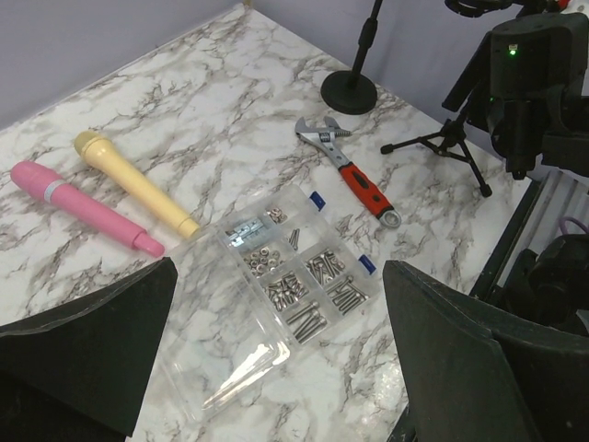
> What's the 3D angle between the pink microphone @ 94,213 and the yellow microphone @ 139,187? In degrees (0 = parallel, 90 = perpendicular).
10°
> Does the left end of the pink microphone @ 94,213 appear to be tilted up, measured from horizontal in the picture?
yes
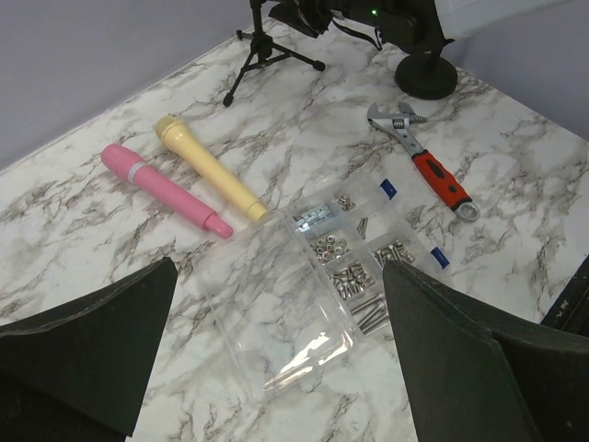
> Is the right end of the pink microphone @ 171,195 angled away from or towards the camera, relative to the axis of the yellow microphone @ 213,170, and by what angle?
2° away
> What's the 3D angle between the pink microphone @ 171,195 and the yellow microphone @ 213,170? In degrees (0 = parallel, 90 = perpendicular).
11°
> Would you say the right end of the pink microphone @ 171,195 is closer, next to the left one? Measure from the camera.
yes
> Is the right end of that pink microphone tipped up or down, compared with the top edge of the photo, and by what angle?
34° down
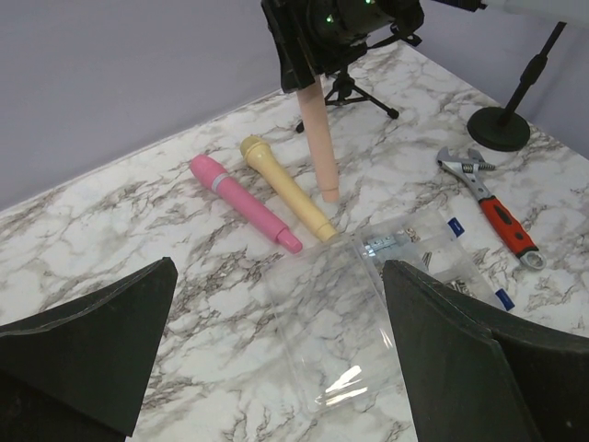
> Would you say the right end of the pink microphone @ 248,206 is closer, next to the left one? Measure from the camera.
yes
